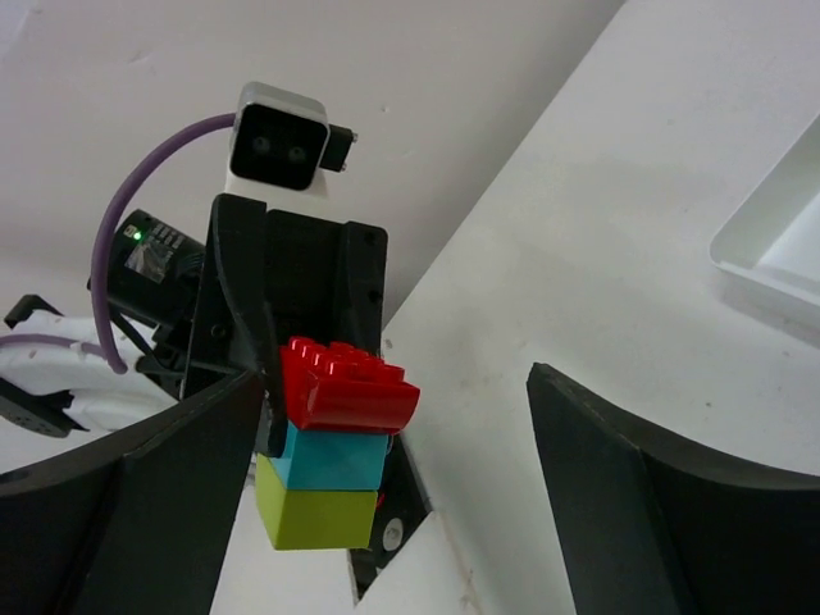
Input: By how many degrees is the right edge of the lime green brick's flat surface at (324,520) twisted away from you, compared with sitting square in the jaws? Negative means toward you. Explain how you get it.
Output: Normal (right, down, forward): x=0.27, y=0.08, z=-0.96
Line between the fingertips: x=1.00, y=-0.01, z=-0.01
Result: 16
